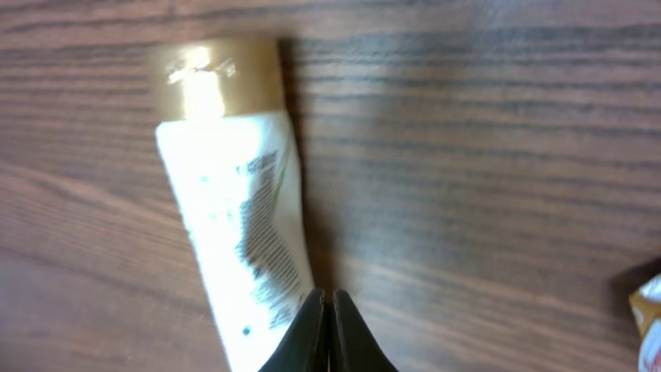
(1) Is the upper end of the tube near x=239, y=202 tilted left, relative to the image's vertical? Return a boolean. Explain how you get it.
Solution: Ends: upper x=208, y=39; lower x=272, y=366
Result: true
